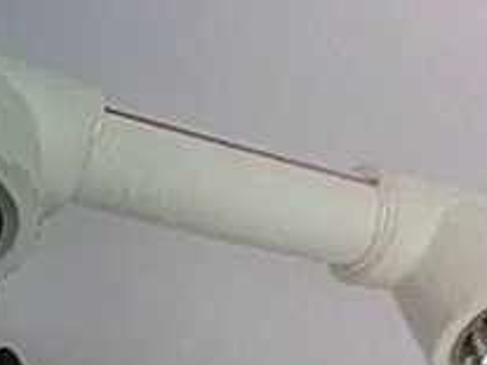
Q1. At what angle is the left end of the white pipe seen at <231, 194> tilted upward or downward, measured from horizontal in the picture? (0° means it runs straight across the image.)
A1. up by 15°

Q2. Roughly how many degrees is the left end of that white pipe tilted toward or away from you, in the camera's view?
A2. toward by 34°

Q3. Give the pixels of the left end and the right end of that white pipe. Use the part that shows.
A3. <87, 155> and <376, 230>

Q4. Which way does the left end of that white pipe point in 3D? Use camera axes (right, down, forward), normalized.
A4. x=-0.80, y=-0.22, z=-0.55

